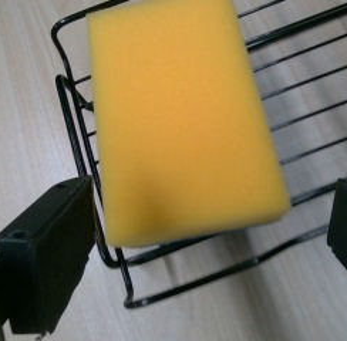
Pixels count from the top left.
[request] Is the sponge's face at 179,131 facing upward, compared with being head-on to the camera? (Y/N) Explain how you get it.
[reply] Normal (right, down, forward): (-0.14, -0.29, -0.95)
Result: Y
